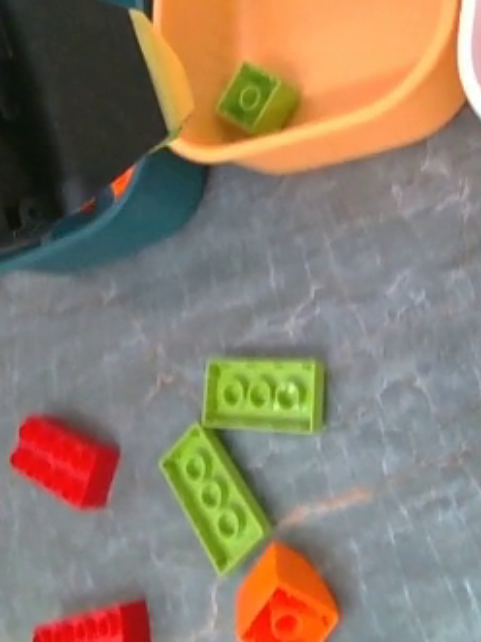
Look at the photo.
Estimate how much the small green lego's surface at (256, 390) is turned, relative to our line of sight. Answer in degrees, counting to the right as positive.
-35

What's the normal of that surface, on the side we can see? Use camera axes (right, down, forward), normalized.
x=-0.59, y=-0.12, z=-0.80

